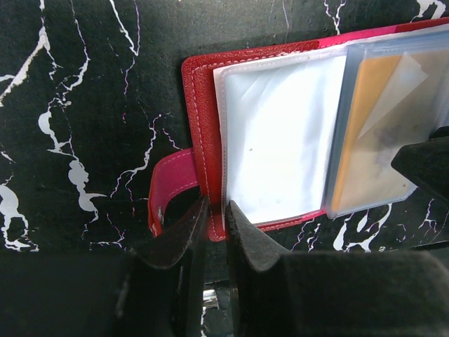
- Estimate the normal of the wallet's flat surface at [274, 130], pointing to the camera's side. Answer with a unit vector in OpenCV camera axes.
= (0.17, 0.50, -0.85)
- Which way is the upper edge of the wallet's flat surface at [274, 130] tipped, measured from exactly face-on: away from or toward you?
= Toward.
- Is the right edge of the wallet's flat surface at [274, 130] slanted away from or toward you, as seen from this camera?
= Away.
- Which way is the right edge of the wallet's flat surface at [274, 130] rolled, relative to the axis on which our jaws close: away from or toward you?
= Away.
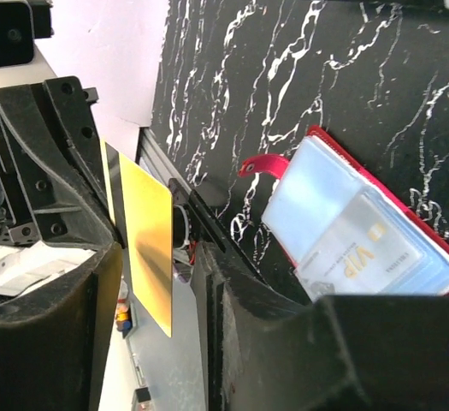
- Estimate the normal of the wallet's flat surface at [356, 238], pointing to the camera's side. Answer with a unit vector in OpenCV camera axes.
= (-0.86, -0.01, -0.51)
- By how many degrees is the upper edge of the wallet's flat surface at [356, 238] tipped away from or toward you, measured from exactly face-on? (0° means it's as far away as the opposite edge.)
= Toward by 3 deg.
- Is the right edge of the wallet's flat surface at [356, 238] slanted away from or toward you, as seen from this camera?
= Toward.
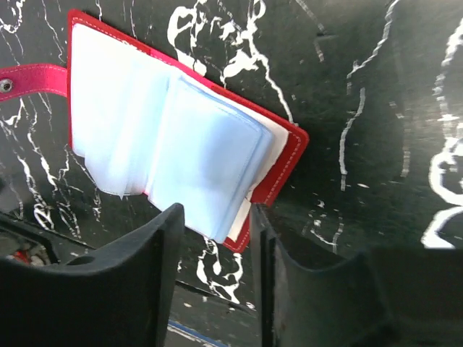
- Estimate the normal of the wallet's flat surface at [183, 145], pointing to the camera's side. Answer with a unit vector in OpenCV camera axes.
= (-0.46, 0.39, -0.80)
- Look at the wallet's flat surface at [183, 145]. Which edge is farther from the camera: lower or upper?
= Lower.
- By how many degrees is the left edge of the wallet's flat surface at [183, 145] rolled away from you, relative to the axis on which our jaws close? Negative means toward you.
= 29
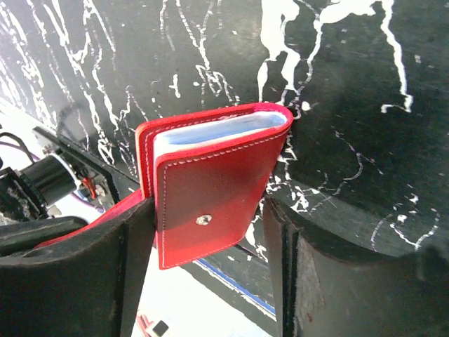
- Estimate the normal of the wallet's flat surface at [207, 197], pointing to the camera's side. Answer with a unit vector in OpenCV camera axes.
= (0.45, 0.69, -0.56)
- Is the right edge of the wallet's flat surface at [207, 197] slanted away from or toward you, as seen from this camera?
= Away.
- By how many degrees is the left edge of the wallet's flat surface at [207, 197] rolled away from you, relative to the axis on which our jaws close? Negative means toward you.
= -26
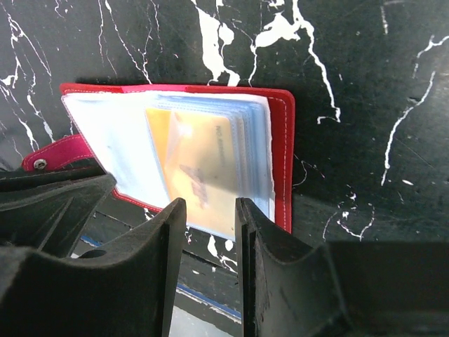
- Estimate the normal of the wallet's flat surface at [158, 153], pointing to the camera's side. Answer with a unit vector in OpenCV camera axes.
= (-0.49, 0.57, -0.66)
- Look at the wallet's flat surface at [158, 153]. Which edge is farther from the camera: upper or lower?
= Lower.
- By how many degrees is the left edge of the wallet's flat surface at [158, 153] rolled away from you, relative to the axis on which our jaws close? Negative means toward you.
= 31
